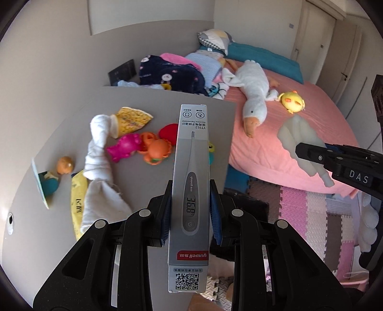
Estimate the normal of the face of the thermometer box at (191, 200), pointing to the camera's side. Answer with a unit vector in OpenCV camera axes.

(0.05, -0.46, -0.88)

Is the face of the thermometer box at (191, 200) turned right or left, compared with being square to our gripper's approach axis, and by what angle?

3° right

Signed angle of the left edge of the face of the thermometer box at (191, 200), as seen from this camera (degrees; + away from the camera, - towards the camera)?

-3

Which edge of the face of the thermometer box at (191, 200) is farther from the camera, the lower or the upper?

the upper edge

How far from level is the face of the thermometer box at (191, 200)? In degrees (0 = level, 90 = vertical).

9°

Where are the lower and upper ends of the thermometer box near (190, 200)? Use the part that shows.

(186, 293) and (194, 104)

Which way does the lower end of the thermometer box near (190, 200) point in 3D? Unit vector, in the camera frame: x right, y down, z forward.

(-0.04, 0.88, -0.47)

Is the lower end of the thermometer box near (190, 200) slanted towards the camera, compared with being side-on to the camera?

yep

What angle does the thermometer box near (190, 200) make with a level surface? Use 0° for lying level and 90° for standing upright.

9°

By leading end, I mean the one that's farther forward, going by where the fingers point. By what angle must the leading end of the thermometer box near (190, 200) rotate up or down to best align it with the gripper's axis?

turn it 46° down

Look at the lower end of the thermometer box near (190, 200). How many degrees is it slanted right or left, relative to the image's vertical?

2° left

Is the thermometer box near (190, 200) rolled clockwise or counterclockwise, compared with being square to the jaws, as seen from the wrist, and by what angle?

3° clockwise

